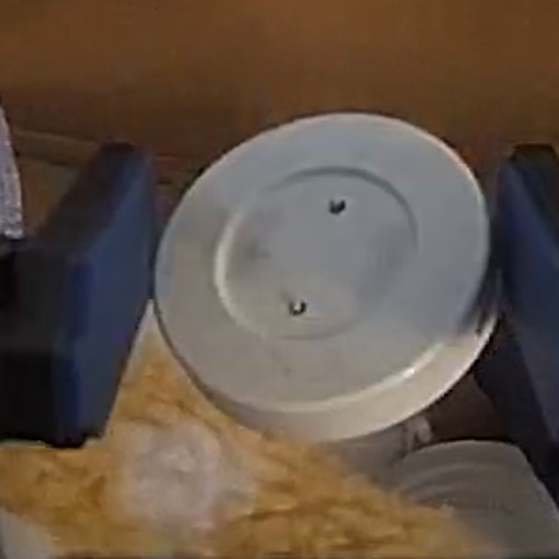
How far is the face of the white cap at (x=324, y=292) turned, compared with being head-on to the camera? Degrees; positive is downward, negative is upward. -34
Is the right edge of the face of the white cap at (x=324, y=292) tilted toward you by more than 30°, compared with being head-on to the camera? nope
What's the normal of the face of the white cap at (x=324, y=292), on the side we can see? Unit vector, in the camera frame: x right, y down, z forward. x=-0.22, y=-0.56, z=-0.80
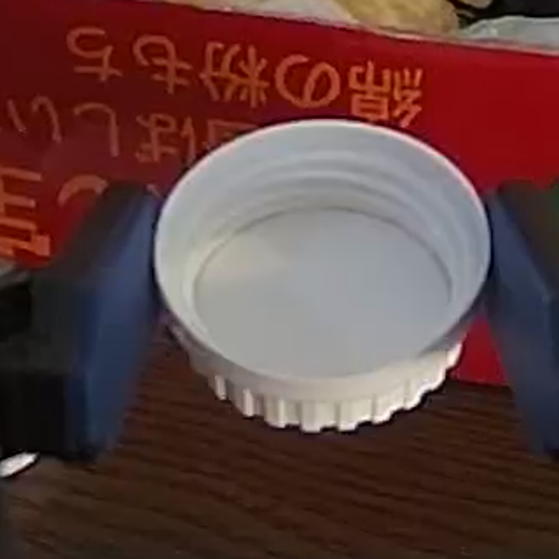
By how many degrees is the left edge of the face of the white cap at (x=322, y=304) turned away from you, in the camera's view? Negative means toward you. 6
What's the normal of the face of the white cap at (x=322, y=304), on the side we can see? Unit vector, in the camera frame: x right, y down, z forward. x=-0.10, y=-0.70, z=-0.71
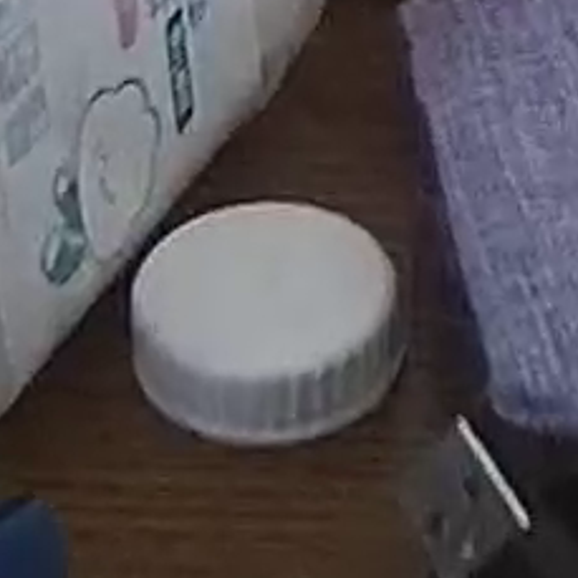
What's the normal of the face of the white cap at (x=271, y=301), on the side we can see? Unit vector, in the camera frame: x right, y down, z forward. x=-0.04, y=-0.74, z=-0.67
